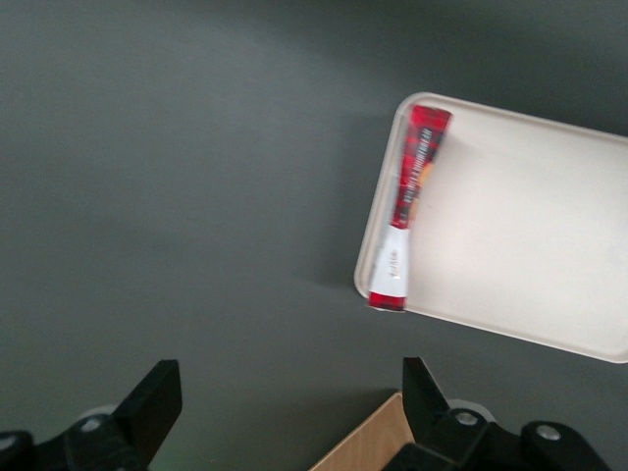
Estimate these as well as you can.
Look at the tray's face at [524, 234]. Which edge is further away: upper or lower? lower
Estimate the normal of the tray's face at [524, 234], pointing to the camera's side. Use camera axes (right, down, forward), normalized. (-0.11, 0.16, -0.98)
